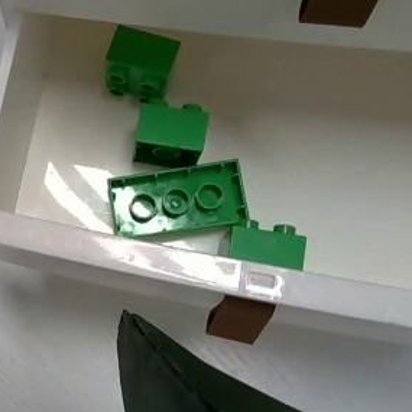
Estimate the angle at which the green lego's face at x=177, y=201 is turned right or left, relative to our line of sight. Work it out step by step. Normal (right, down, forward): x=0.13, y=-0.18, z=-0.97
Result: 5 degrees right
